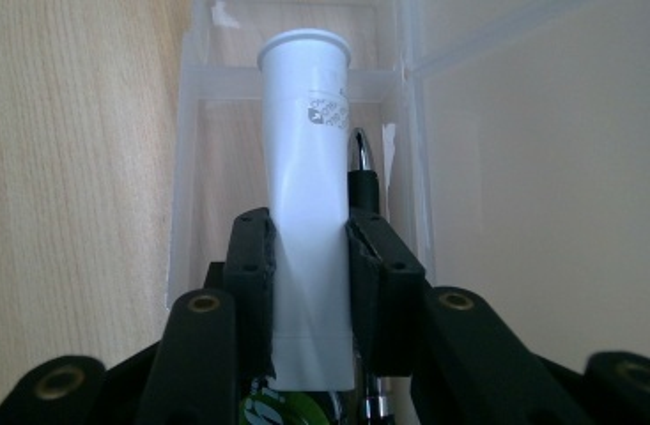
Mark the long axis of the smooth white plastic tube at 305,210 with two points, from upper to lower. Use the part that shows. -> 300,30 and 309,390
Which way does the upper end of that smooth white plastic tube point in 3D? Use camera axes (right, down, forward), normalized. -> x=-0.03, y=-0.99, z=0.12
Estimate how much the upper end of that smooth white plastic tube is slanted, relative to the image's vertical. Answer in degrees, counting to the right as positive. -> -1
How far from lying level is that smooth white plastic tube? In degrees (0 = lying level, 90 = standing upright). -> 4 degrees.
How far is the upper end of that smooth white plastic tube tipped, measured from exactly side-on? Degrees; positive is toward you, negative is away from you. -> -9
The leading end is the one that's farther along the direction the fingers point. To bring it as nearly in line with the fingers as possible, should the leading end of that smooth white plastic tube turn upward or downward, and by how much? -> Turn it down by 65 degrees.
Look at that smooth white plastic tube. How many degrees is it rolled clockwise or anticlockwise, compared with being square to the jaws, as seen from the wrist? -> Anticlockwise by 1 degree.
